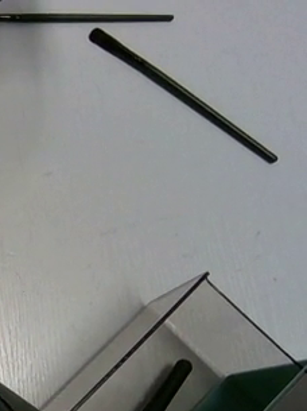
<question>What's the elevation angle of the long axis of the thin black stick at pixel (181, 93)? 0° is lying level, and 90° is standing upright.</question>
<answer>1°</answer>
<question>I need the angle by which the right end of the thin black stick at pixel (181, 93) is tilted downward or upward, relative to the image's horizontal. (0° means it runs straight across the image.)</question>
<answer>down by 35°</answer>
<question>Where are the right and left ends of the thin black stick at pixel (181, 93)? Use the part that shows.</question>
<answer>(276, 160) and (92, 31)</answer>
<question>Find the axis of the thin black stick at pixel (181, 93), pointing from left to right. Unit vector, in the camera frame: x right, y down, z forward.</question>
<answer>(0.76, 0.65, 0.06)</answer>
